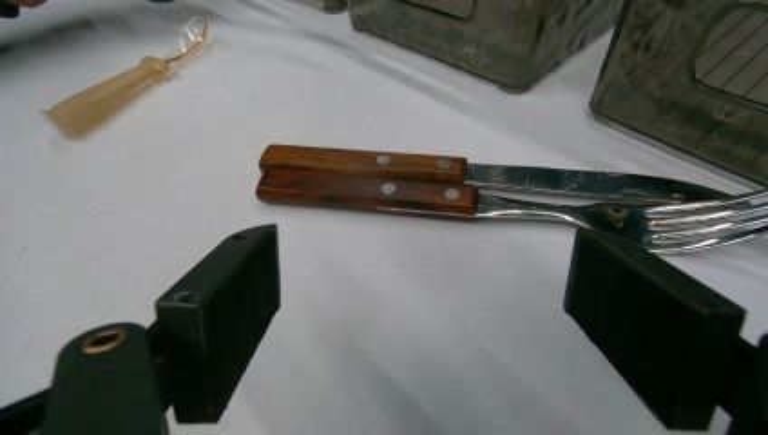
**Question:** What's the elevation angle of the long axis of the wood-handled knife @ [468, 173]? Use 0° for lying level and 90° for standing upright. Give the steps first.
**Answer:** Ends: left [260, 153]; right [726, 198]
Axis, right to left (right, down, forward): (-0.98, -0.12, 0.17)
Up: (-0.12, -0.64, -0.76)
Result: 4°

